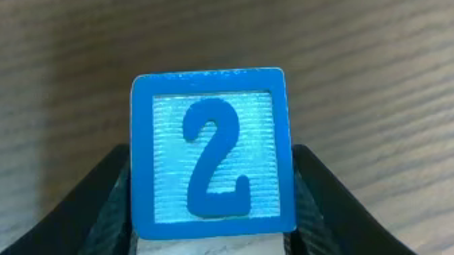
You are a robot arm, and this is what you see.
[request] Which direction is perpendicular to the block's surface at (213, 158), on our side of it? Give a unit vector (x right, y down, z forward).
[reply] (0.11, 0.02, -0.99)
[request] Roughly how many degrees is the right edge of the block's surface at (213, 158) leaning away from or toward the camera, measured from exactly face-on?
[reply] away by 5°
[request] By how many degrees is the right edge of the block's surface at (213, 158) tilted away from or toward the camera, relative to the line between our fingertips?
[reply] away by 4°
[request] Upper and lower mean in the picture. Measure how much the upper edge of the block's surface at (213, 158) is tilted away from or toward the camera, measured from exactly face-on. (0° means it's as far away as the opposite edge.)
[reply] toward by 5°
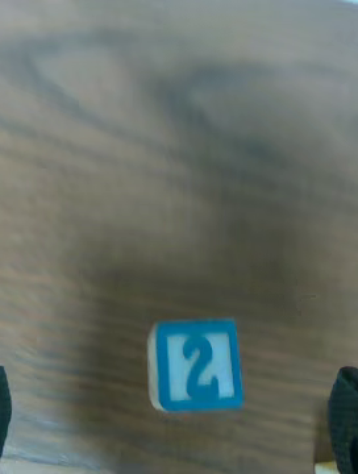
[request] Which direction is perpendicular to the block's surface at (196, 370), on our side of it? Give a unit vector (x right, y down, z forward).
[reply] (0.14, -0.33, -0.93)
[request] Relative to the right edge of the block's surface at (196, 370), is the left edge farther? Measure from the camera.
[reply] no
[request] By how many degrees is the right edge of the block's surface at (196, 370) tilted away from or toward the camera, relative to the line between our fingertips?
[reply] away by 6°
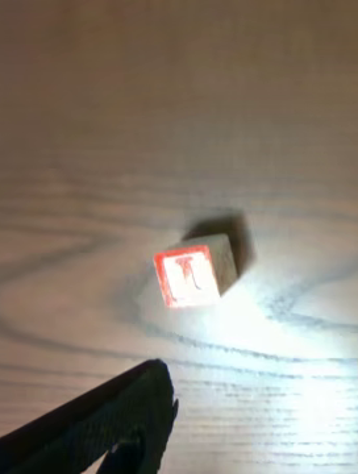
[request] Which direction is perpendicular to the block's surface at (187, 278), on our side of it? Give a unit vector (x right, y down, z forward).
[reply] (-0.39, 0.24, -0.89)
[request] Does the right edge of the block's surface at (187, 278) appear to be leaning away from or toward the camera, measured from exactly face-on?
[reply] toward
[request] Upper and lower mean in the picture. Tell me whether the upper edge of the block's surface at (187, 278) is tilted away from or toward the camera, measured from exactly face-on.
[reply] toward
